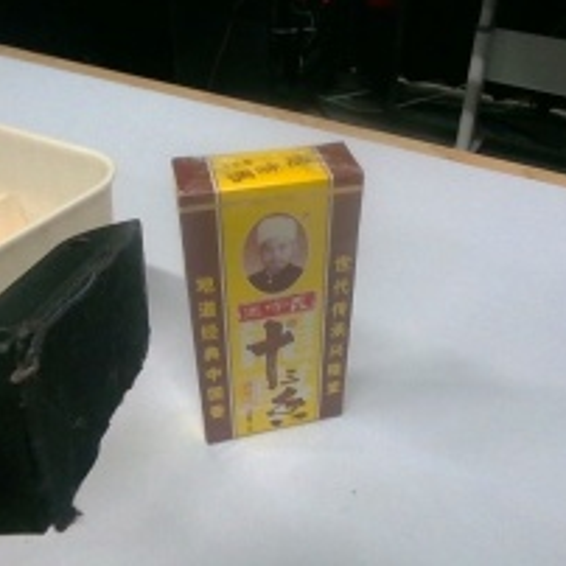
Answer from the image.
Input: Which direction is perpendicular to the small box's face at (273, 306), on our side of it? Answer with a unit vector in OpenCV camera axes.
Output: x=0.25, y=0.63, z=-0.74
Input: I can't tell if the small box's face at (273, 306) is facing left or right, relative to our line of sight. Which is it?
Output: Right
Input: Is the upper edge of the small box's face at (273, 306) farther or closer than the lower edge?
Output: Closer
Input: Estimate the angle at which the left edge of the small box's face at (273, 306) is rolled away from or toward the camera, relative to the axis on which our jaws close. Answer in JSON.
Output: {"direction": "toward", "degrees": 17}
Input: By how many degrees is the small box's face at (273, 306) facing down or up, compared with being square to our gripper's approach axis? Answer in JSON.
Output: {"direction": "down", "degrees": 18}
